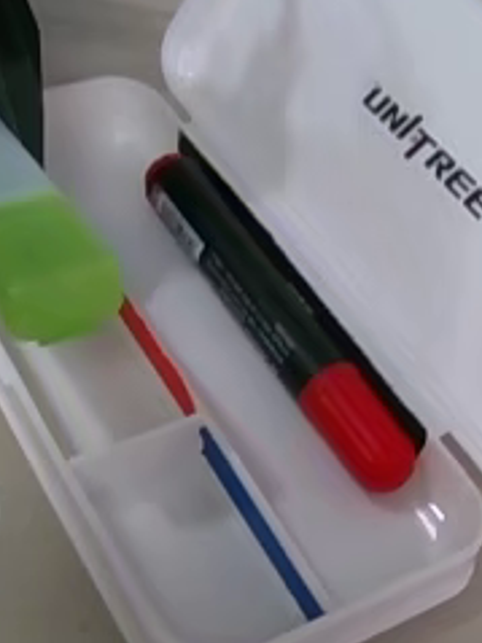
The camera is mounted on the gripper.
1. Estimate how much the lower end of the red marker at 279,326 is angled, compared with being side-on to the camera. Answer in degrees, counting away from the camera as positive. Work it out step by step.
Ends: lower 401,486; upper 155,163
Axis, upper to lower (right, down, forward): x=0.50, y=0.68, z=-0.53
Result: -32
